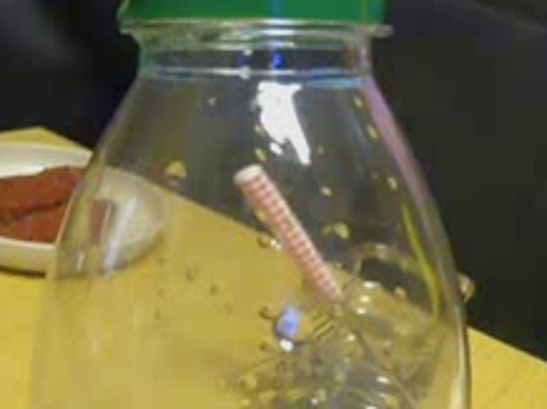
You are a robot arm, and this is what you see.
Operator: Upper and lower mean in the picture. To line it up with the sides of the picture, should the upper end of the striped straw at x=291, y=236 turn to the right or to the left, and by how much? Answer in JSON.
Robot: {"turn": "right", "degrees": 35}
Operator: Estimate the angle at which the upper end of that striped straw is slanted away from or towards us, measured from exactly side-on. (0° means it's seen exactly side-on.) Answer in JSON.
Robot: {"direction": "towards", "degrees": 3}
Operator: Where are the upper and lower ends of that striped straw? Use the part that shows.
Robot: x=243, y=168 and x=339, y=305
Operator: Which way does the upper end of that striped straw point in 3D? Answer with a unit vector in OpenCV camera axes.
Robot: x=-0.53, y=-0.85, z=0.00
